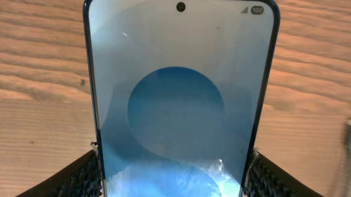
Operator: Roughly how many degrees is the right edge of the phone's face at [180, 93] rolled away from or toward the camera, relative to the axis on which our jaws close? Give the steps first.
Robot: Normal (right, down, forward): [-0.02, 0.30, -0.95]
Line between the fingertips: [1.00, 0.01, -0.01]
Result: toward by 1°
